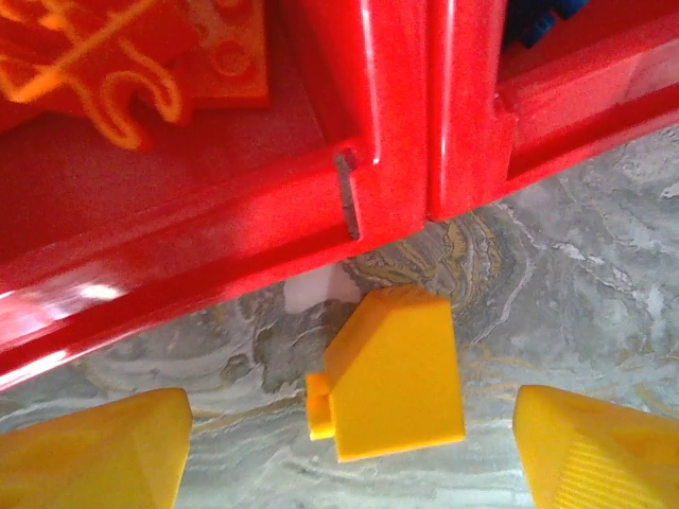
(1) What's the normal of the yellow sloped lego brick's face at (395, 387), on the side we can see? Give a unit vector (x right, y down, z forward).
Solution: x=0.04, y=0.04, z=-1.00
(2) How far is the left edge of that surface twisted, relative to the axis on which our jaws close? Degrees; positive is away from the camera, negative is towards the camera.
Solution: -4
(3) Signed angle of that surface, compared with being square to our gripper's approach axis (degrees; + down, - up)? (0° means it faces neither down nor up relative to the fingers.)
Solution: -23
